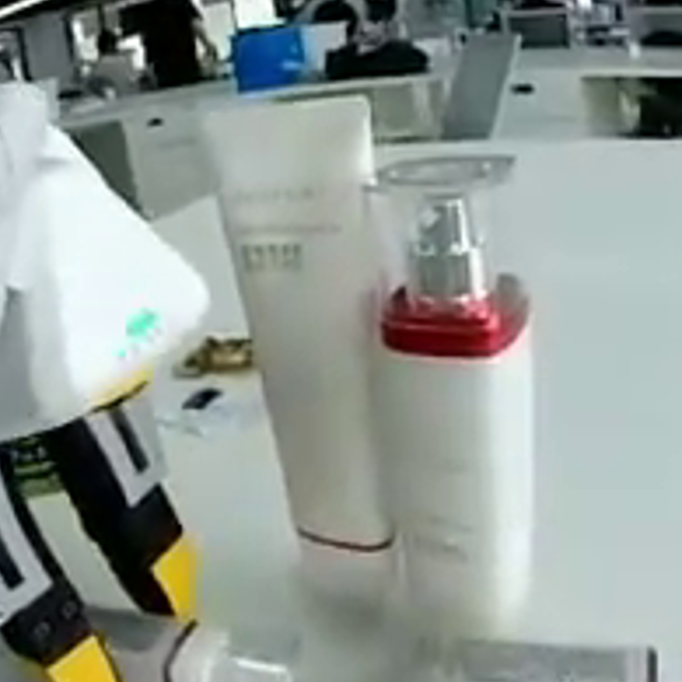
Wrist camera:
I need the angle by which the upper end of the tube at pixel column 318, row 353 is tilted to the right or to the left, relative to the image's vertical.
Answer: to the left by 8 degrees
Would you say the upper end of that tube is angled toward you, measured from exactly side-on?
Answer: yep
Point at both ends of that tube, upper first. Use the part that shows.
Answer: column 282, row 97 and column 351, row 609
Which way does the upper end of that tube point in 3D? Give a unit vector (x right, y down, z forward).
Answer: [-0.12, -0.93, -0.34]
